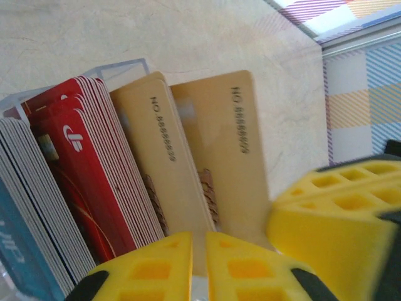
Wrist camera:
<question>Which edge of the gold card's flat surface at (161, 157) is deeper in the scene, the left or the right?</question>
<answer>left</answer>
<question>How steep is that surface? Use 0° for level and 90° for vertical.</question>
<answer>75°</answer>
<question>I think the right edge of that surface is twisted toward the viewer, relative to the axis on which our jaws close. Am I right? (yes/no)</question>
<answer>yes</answer>
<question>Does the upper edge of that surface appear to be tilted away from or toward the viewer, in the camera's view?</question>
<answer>toward</answer>
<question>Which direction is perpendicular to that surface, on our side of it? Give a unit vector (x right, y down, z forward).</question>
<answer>[-0.44, 0.30, -0.85]</answer>
